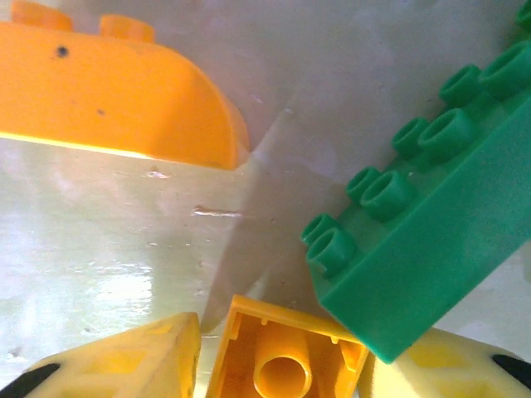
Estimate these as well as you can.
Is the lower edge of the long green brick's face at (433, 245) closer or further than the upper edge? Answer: further
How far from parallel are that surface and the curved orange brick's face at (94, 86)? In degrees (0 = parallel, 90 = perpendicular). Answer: 2°
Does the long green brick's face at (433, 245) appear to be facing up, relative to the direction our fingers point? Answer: yes
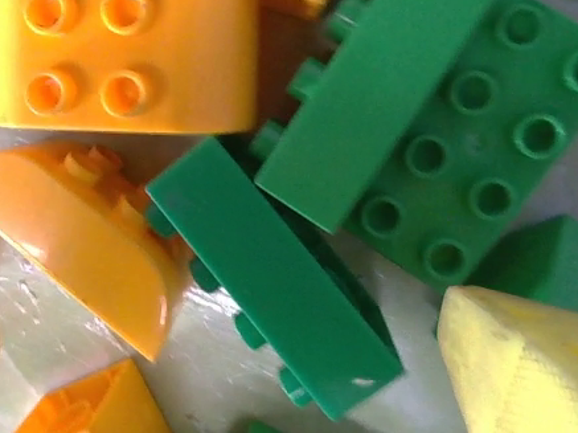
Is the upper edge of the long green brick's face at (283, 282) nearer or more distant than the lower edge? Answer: nearer
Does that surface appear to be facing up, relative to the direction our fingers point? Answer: yes
